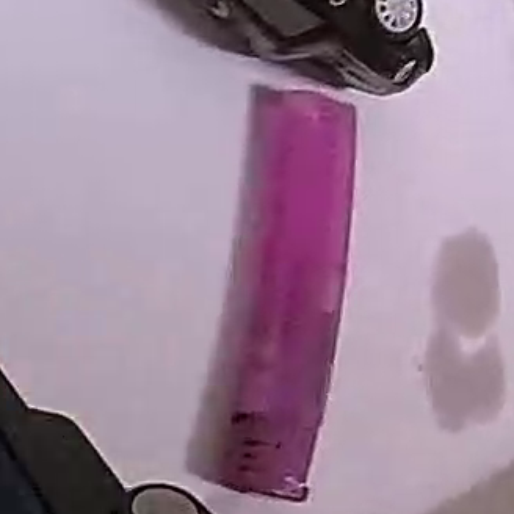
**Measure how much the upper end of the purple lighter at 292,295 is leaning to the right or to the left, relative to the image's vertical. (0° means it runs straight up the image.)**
7 degrees to the right

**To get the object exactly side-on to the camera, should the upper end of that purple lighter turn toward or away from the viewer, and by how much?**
turn it 13 degrees toward the viewer

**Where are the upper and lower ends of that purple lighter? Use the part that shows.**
305,91 and 259,496

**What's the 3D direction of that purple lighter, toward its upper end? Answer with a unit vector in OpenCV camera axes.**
(0.08, -0.96, 0.25)

